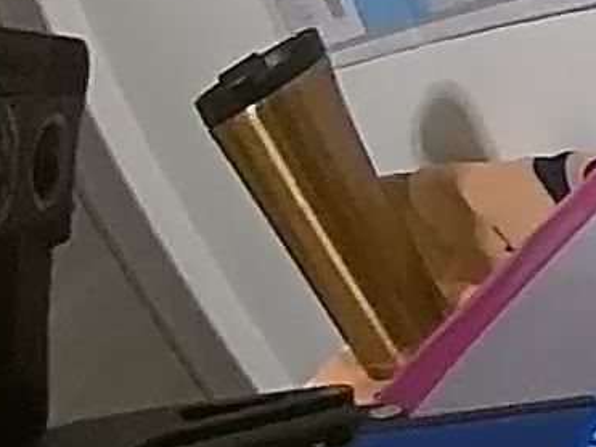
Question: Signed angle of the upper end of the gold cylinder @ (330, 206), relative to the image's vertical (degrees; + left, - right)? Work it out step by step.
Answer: Ends: upper (250, 55); lower (419, 354)
Result: 29

